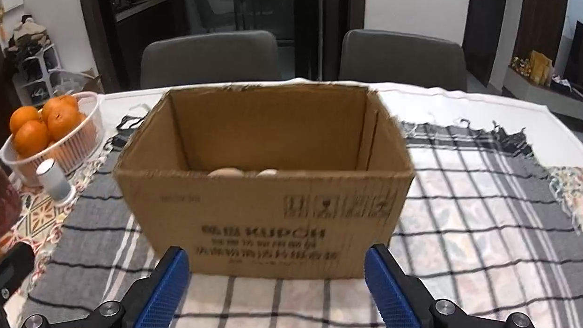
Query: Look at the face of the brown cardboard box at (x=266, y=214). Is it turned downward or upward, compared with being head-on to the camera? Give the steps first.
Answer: Normal (right, down, forward): (-0.02, 0.65, -0.76)
Result: downward
